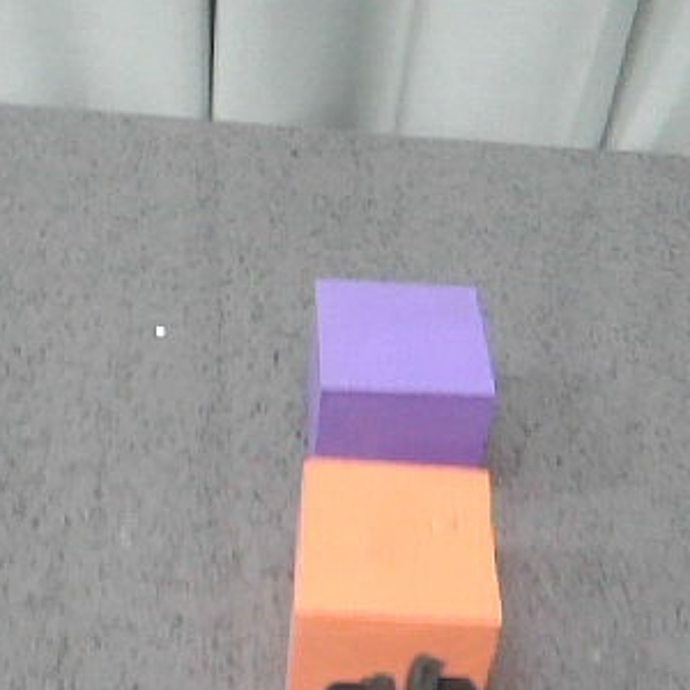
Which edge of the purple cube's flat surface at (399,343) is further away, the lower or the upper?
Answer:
the upper edge
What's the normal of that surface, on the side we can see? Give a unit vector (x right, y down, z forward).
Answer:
[0.07, -0.76, -0.64]
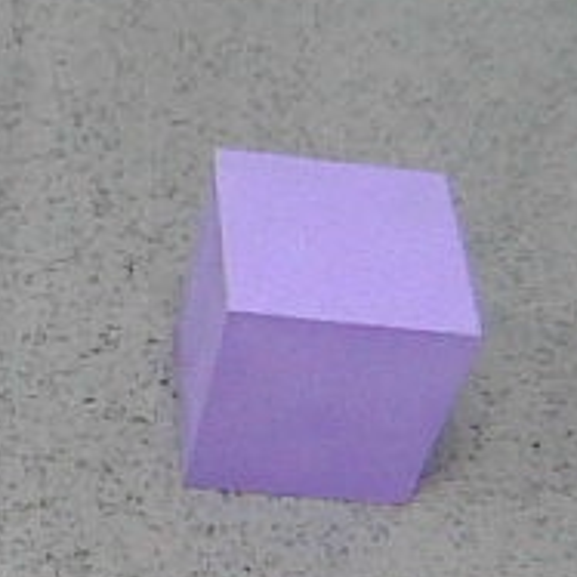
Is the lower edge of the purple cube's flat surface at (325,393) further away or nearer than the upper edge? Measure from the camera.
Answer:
further away
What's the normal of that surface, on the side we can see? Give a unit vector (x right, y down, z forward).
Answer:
[0.07, 0.64, -0.77]
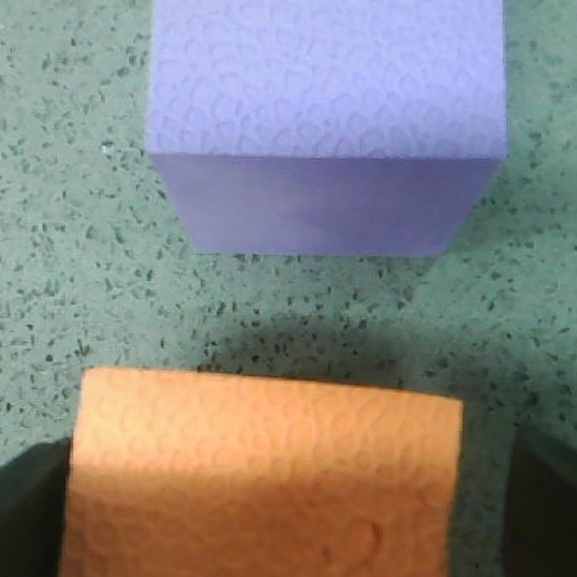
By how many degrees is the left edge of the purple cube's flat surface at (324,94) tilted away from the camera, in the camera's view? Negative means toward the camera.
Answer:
0
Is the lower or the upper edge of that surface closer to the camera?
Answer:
the lower edge
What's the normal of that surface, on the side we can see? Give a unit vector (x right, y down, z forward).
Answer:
[-0.05, -0.23, -0.97]
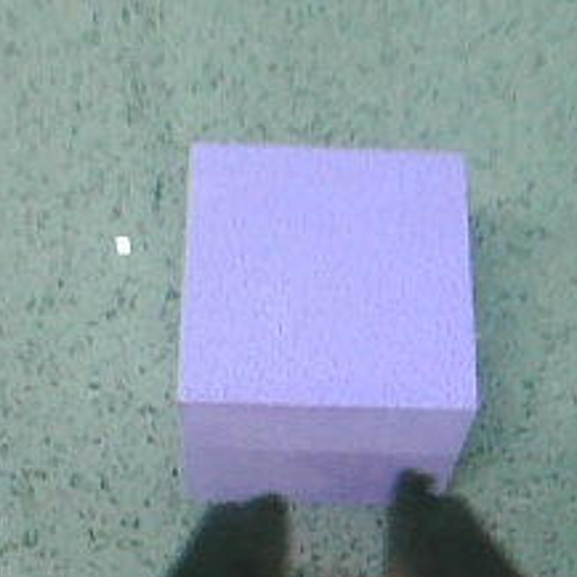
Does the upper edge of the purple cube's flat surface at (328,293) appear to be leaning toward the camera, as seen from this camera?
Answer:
no
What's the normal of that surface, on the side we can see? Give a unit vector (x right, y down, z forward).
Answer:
[0.00, -0.46, -0.89]
